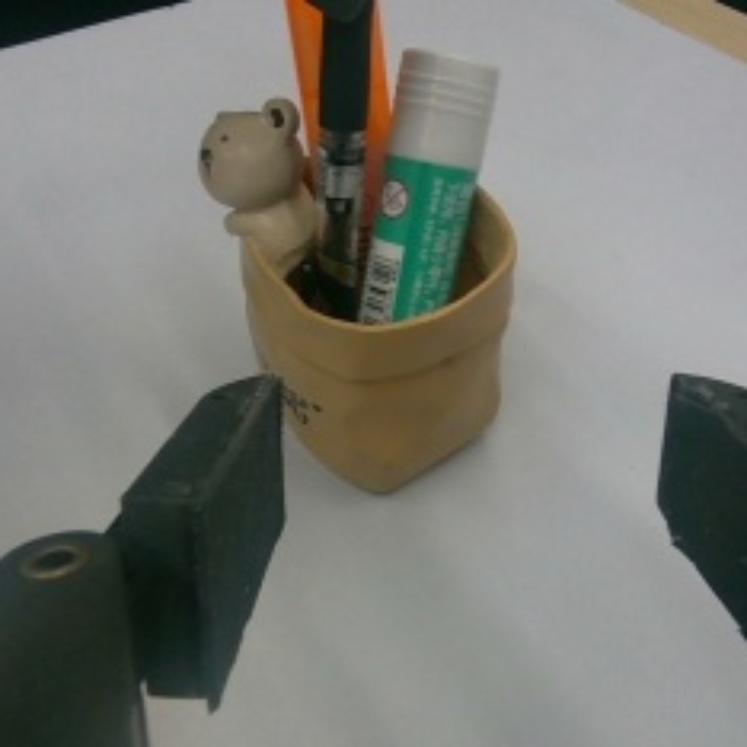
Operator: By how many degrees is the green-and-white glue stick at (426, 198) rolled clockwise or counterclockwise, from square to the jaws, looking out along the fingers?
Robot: 10° CW
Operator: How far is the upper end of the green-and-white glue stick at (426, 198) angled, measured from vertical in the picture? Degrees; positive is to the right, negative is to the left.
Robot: 10
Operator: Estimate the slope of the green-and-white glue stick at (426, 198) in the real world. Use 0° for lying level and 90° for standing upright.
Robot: 57°
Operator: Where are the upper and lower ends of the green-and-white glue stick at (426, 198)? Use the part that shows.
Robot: (451, 55) and (402, 328)
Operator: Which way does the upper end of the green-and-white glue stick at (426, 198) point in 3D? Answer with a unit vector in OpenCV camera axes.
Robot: [0.16, -0.93, -0.32]
